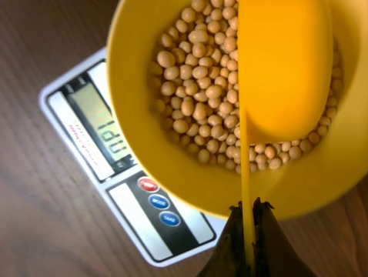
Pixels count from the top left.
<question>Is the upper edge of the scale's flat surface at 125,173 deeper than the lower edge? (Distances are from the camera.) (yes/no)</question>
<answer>No</answer>
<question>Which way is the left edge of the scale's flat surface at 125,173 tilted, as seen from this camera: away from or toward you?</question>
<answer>Away from me</answer>
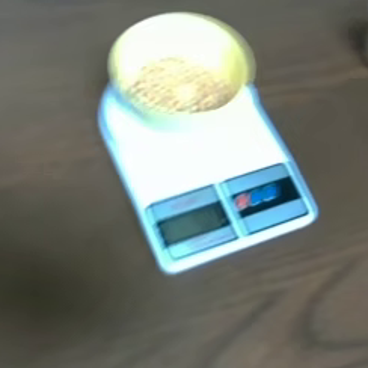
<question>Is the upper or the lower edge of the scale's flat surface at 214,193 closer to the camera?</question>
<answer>The lower edge</answer>
